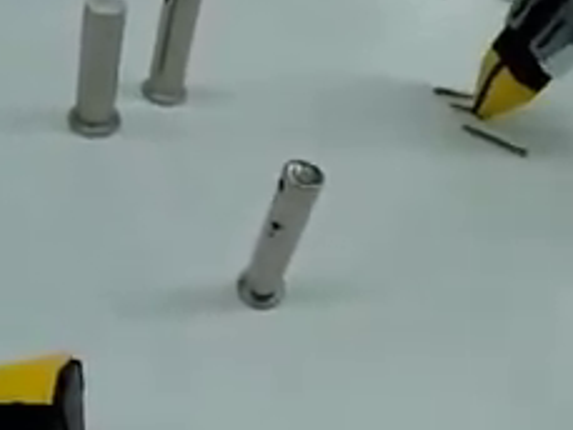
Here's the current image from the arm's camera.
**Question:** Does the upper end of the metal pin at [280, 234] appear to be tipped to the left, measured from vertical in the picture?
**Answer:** No.

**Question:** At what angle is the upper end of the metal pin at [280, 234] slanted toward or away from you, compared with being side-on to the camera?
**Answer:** Toward me by 45°.

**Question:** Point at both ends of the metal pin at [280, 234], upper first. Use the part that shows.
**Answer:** [307, 162] and [254, 307]

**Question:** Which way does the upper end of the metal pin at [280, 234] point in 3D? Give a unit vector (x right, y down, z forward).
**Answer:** [0.26, -0.70, -0.67]

